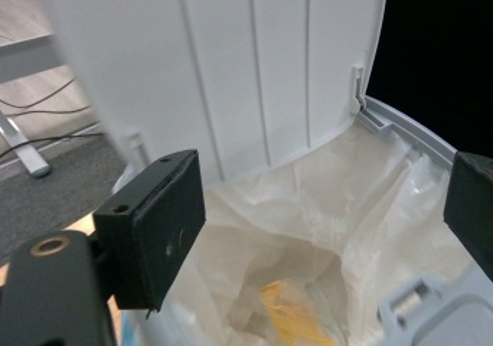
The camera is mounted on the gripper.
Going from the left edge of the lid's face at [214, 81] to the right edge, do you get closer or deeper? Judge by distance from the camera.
Deeper.
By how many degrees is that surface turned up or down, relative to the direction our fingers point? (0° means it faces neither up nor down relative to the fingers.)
21° down.
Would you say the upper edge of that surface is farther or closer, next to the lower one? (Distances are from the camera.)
Closer.
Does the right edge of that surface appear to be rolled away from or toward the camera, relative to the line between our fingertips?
Away.
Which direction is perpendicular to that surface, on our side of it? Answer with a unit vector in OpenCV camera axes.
[0.42, 0.54, -0.73]
